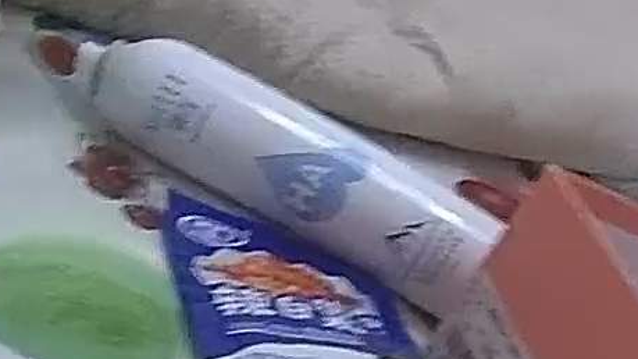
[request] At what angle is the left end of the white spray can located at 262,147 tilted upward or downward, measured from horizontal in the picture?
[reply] 29 degrees upward
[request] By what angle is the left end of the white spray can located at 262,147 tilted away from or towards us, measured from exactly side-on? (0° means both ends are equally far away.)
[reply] 7 degrees away from us
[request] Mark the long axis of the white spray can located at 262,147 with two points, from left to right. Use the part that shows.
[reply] 40,35 and 478,273
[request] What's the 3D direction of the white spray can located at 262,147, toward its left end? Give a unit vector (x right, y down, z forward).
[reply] [-0.87, -0.50, 0.06]
